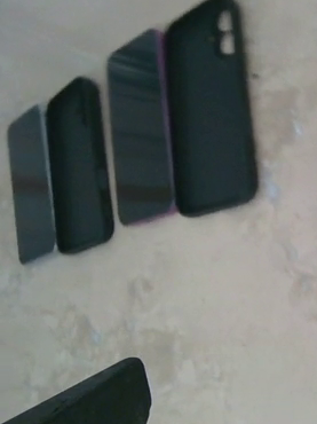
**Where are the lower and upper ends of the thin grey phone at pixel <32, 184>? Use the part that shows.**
<39, 261> and <25, 104>

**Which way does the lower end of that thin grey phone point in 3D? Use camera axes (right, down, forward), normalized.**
(0.11, 0.96, -0.24)

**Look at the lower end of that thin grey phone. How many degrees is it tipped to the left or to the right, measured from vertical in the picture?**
5 degrees to the right

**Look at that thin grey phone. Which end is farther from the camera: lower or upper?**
the upper end

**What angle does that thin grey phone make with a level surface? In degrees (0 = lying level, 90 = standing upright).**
1 degree

